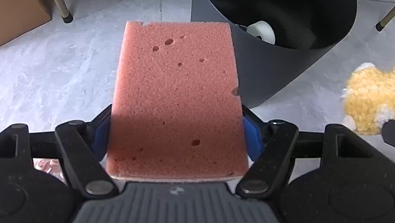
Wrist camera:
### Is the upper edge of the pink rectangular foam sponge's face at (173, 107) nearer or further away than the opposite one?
Further away.

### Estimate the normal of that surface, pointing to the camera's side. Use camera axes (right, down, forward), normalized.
[0.09, -0.44, -0.90]

